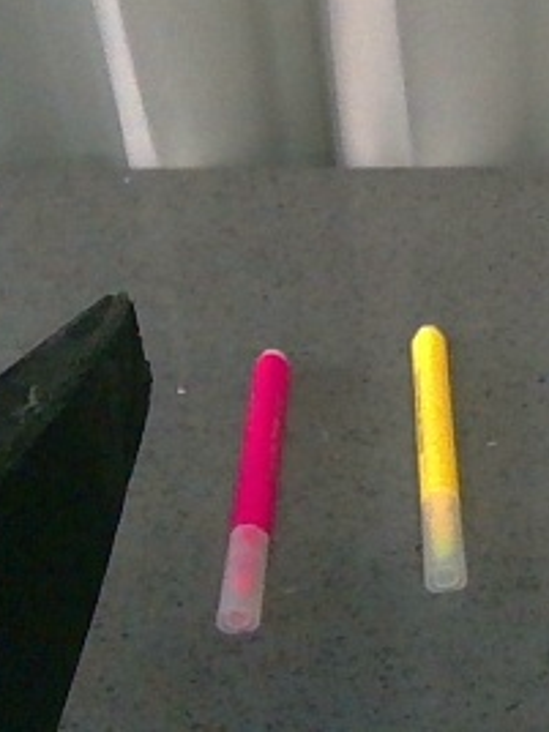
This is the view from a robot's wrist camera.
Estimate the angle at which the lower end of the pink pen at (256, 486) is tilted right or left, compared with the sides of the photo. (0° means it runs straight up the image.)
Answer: 8° left
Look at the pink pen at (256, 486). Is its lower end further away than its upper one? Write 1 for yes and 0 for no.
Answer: 0
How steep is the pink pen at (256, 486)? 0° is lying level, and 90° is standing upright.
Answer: 2°
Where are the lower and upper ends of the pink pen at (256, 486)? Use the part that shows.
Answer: (235, 632) and (276, 350)
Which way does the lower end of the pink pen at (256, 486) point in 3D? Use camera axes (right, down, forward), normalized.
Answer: (-0.09, 0.70, -0.71)
